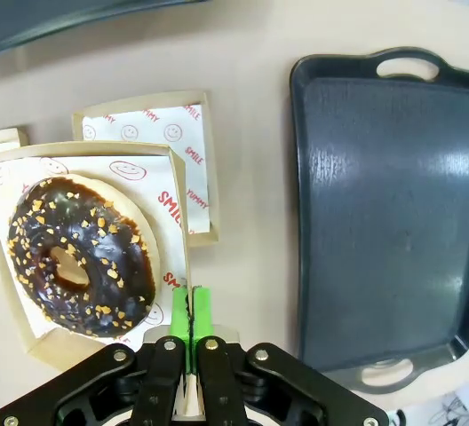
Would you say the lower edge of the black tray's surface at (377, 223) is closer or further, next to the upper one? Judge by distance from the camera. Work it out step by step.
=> Normal (right, down, forward): [0.05, 0.22, -0.97]
Result: Further.
